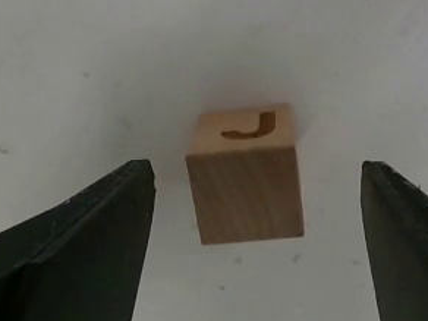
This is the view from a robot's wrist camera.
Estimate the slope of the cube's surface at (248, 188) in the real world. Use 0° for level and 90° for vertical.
1 degree

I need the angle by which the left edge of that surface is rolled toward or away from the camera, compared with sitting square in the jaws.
1 degree away from the camera

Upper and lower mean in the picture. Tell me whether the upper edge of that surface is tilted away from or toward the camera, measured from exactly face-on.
toward the camera

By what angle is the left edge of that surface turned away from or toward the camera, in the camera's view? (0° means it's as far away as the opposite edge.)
4 degrees away from the camera

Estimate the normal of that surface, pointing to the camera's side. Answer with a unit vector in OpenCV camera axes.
[-0.12, 0.47, -0.87]

